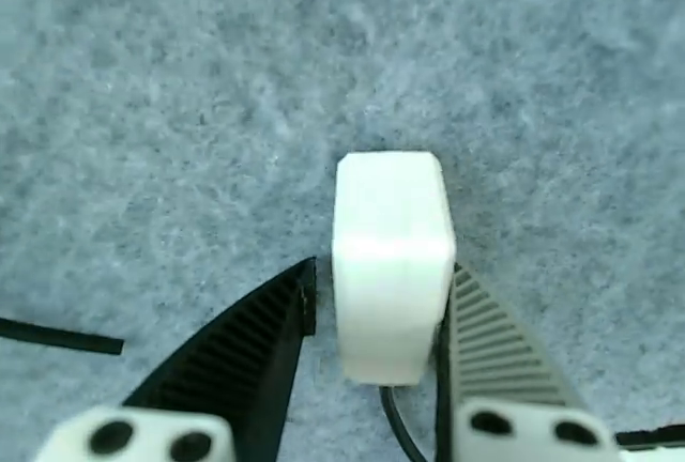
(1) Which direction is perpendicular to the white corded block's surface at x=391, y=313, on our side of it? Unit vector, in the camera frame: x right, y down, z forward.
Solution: [-0.01, 0.68, -0.74]
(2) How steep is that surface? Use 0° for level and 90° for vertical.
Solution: 8 degrees
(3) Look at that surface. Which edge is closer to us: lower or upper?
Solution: upper
